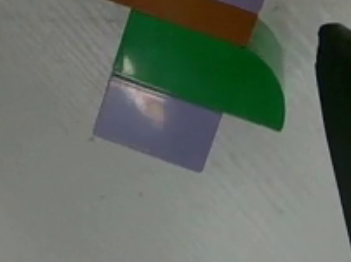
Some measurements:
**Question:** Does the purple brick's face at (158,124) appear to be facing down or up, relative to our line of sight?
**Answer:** Down.

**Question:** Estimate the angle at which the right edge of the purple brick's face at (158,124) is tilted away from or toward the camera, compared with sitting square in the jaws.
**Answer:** Toward the camera by 7°.

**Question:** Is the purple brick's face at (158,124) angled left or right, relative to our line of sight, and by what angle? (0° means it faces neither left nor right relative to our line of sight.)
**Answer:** Left by 8°.

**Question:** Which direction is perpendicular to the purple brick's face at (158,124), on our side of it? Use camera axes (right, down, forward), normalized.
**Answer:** (-0.11, 0.45, -0.89)

